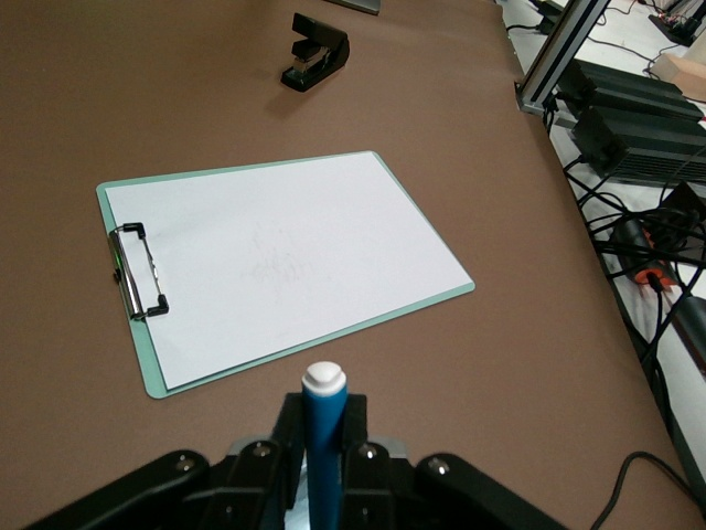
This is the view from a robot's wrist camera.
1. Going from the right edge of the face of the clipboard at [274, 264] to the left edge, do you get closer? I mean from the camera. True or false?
True.
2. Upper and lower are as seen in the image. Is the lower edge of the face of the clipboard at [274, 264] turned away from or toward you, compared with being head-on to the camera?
Toward me.
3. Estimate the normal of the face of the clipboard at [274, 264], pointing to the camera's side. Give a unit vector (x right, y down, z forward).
x=0.25, y=-0.62, z=-0.74
